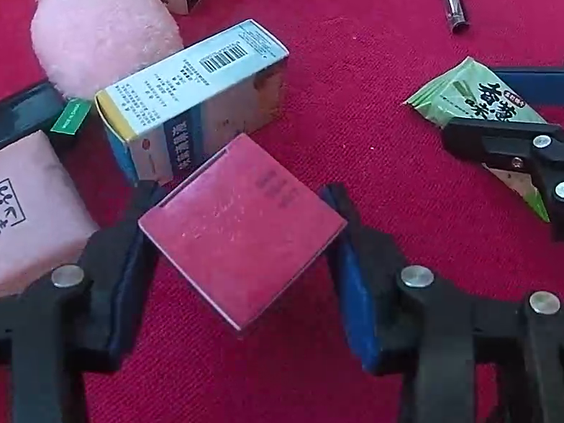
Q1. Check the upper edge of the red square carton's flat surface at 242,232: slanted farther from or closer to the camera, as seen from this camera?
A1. farther

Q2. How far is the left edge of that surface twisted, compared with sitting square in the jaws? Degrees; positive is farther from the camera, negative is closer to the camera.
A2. -2

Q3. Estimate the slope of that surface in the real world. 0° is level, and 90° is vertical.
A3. 5 degrees

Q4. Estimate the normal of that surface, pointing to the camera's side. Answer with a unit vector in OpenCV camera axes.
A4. x=0.12, y=-0.36, z=-0.93

